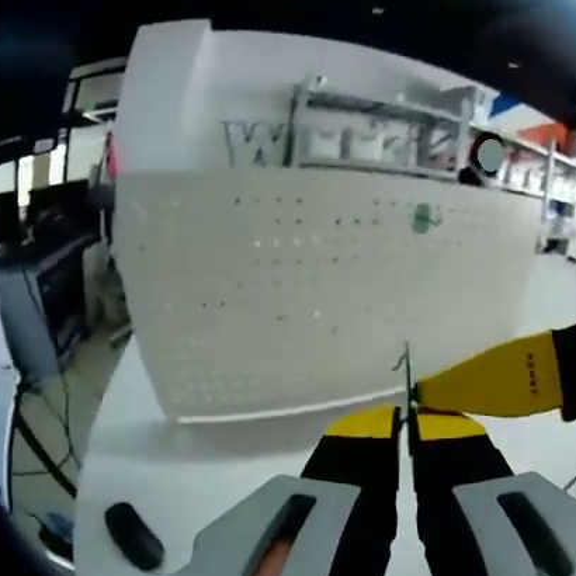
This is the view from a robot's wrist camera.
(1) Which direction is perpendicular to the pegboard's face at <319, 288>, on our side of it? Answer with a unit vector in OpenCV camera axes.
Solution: x=0.14, y=0.36, z=-0.92
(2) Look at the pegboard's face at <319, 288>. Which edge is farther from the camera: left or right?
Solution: Right.
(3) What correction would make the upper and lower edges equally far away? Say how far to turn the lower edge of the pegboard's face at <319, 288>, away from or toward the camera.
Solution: Turn it 22° toward the camera.
